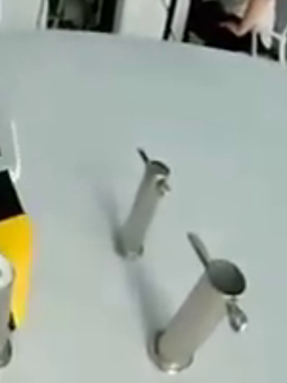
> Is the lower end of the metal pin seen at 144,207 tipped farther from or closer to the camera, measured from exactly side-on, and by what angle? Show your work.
Ends: lower 123,256; upper 163,158
Axis, upper to lower (right, down, forward): x=-0.30, y=0.75, z=0.59
Result: Farther by 39 degrees.
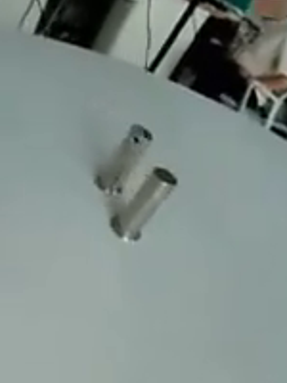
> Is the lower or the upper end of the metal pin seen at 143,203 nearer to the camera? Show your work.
Ends: upper 169,171; lower 117,235
Axis, lower to upper (right, down, forward): x=0.53, y=-0.67, z=-0.52
Result: Upper.
